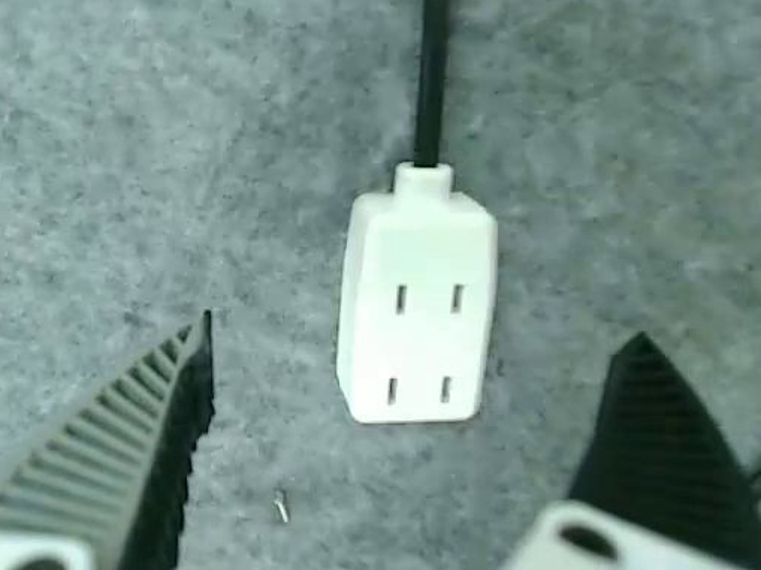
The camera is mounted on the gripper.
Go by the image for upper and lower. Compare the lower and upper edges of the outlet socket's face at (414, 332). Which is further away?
Lower.
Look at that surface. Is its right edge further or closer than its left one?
Further.
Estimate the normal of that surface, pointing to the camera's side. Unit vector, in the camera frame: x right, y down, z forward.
[0.19, 0.39, -0.90]
